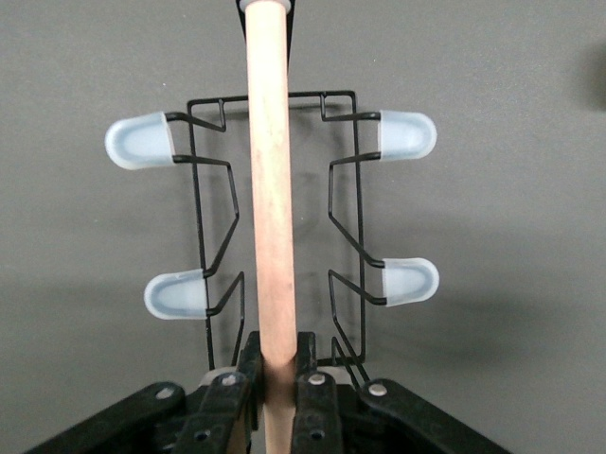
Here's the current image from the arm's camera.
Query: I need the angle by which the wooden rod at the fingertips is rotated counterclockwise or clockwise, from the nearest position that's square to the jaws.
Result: 1 degree counterclockwise
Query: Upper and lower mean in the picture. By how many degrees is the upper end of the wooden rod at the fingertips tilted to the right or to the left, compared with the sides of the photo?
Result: 2 degrees to the left
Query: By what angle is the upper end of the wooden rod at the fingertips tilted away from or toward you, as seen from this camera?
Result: 12 degrees toward me
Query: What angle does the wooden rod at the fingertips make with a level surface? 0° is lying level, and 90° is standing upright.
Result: 3 degrees
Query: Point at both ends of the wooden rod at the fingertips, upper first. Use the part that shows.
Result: (265, 0) and (284, 453)
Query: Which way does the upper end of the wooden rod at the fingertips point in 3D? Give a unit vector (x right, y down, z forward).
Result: [-0.03, -0.99, -0.14]
